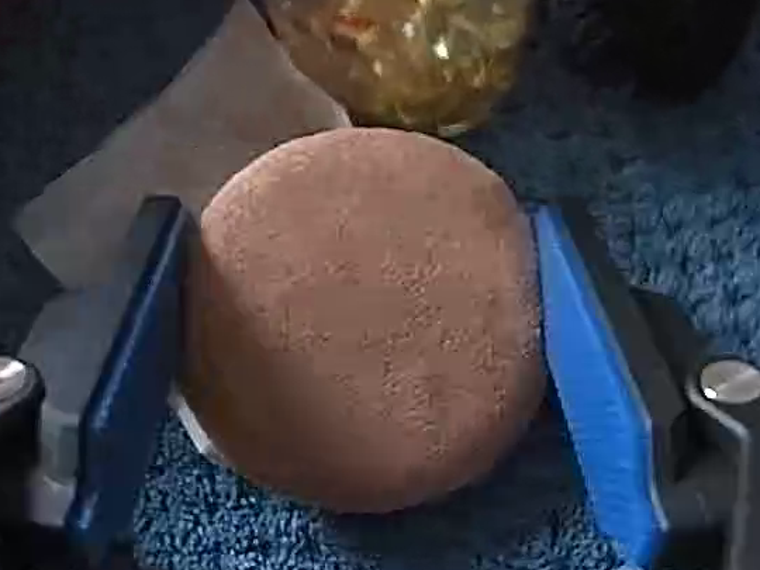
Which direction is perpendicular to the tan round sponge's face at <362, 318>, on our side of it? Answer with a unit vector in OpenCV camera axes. (0.01, -0.13, -0.99)
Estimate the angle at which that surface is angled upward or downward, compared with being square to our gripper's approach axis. 42° up.
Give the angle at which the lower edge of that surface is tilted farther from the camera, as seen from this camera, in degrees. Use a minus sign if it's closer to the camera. -5
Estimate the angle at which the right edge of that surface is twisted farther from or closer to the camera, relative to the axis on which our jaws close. 1° closer.
